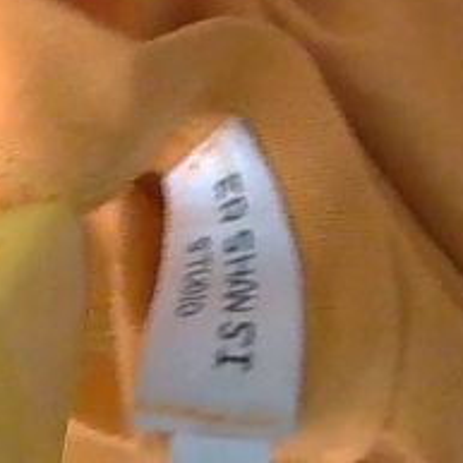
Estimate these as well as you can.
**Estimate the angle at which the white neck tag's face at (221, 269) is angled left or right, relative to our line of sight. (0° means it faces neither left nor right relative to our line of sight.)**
0°.

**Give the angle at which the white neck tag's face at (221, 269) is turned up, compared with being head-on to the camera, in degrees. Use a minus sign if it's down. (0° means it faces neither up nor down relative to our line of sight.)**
-11

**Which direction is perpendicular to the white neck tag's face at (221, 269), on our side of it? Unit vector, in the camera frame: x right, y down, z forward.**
[0.01, 0.16, -0.99]

